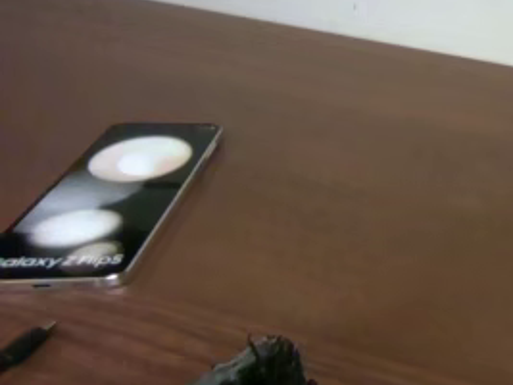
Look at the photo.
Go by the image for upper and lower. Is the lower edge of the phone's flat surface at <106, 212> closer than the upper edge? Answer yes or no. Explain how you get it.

Normal (right, down, forward): (-0.14, -0.83, -0.55)
Result: yes

